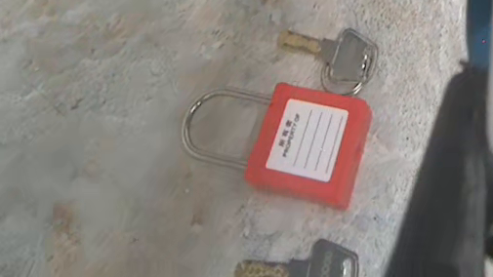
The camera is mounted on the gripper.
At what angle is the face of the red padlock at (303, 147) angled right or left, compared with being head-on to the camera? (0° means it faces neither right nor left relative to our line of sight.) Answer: 15° left.
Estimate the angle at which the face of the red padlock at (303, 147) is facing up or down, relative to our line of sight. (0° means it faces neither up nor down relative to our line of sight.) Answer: 15° up.
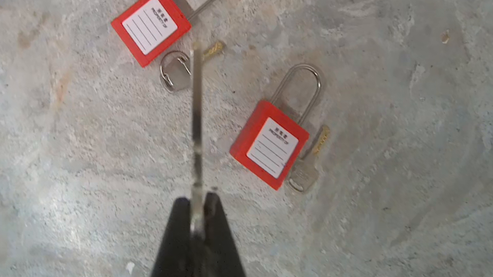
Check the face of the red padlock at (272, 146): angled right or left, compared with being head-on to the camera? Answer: Right.
